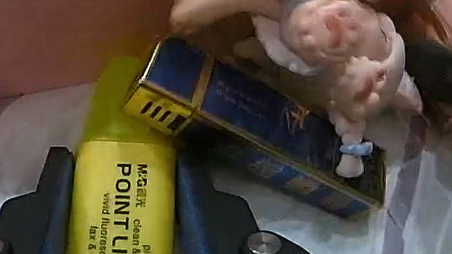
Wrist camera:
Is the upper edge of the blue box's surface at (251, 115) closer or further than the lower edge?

Further.

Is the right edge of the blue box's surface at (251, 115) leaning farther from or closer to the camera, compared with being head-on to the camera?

Farther.

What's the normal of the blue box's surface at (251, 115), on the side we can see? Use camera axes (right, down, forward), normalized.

[0.48, -0.30, -0.82]

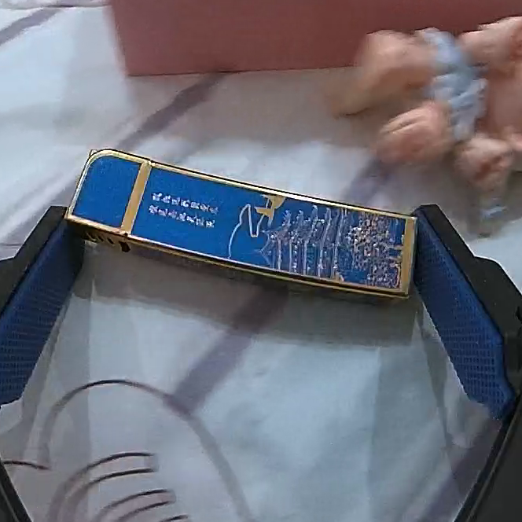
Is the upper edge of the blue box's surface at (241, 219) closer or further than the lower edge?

Further.

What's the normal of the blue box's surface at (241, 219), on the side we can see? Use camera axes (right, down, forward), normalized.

[0.08, -0.17, -0.98]

